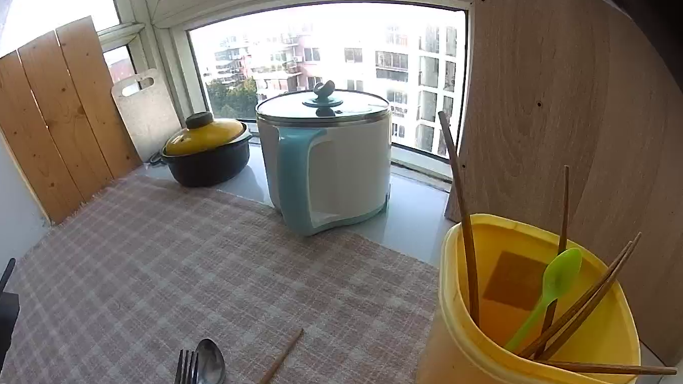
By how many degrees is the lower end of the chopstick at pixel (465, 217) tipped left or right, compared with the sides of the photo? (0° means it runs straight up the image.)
right by 9 deg
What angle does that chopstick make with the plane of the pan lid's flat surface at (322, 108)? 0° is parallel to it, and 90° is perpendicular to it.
67 deg
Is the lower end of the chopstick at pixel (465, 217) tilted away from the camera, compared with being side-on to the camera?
yes
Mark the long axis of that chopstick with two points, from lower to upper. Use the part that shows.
(474, 326) and (439, 111)
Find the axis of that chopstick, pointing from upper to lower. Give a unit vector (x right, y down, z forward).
x=0.34, y=0.90, z=0.29
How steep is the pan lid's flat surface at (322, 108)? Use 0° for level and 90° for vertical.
1 deg
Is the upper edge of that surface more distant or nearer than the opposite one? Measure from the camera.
more distant
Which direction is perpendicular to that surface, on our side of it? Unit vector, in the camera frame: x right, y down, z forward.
x=-0.01, y=-0.86, z=-0.51
